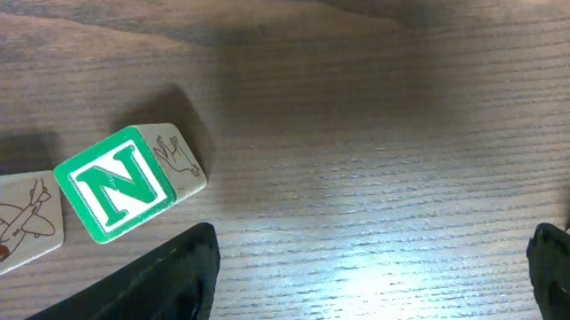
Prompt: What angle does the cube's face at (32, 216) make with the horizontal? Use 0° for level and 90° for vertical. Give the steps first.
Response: Normal (right, down, forward): x=0.99, y=-0.10, z=-0.14
Up: x=-0.14, y=0.12, z=-0.98
Result: 90°

